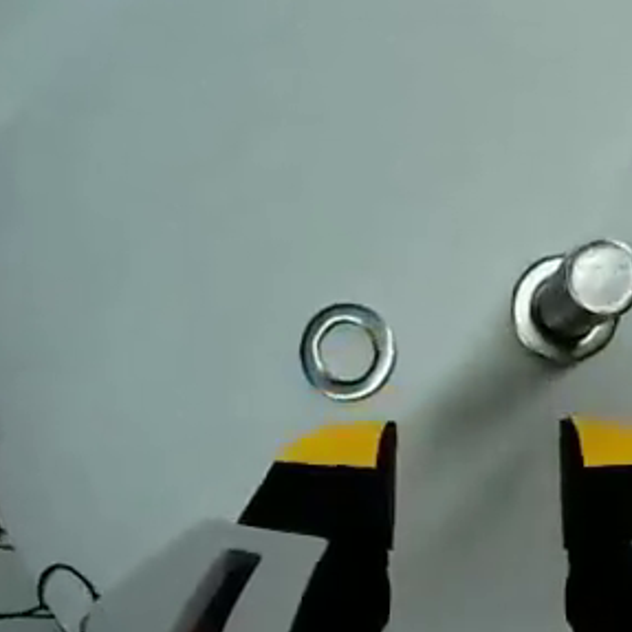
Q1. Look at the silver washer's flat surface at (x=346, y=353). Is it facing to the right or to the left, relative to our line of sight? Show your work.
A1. Normal (right, down, forward): x=-0.36, y=-0.12, z=-0.93
Result: left

